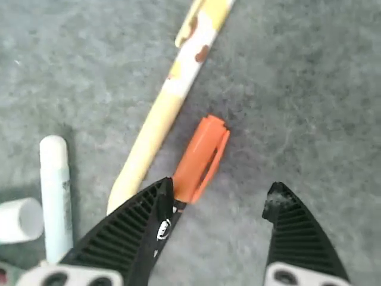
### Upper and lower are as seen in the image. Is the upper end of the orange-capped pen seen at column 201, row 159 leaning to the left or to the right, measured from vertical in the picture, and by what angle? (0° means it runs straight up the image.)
26 degrees right.

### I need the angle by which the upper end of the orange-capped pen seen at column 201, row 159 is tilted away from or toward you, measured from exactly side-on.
11 degrees toward.

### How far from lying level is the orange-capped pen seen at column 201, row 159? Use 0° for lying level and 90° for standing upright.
0 degrees.

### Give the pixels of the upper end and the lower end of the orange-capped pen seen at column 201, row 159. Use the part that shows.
column 221, row 119 and column 180, row 201

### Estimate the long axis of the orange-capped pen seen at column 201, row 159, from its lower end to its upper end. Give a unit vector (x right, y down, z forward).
[0.43, -0.89, -0.14]

